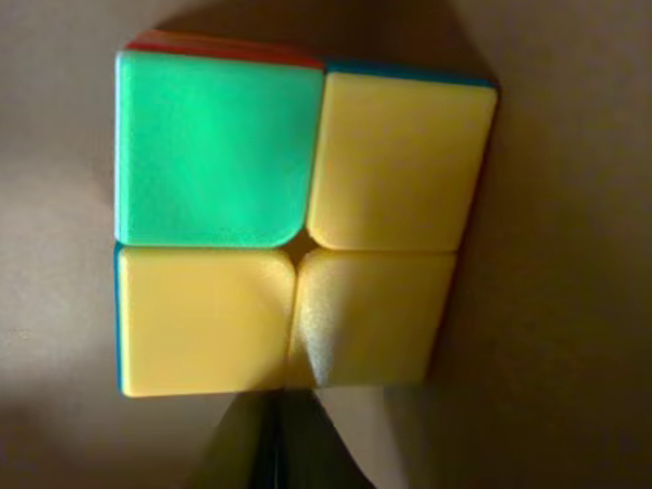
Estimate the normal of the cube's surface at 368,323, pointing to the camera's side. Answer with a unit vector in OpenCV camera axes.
[0.32, 0.37, -0.87]
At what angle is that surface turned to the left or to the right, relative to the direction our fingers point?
right by 14 degrees
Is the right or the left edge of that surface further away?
right
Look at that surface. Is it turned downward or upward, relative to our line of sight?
down
